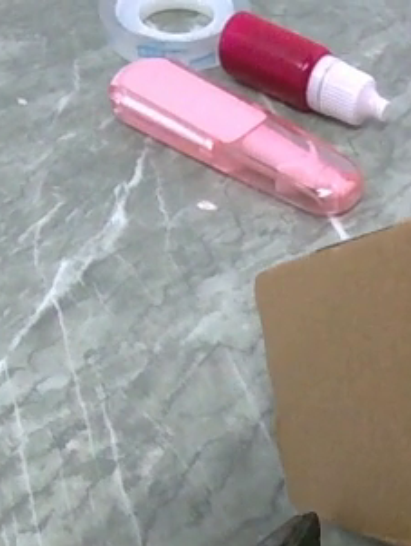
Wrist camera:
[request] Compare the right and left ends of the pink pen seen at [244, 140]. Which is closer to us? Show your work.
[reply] Ends: right [359, 199]; left [115, 75]
Axis, left to right (right, down, forward): (0.78, 0.42, -0.47)
Result: The right end.
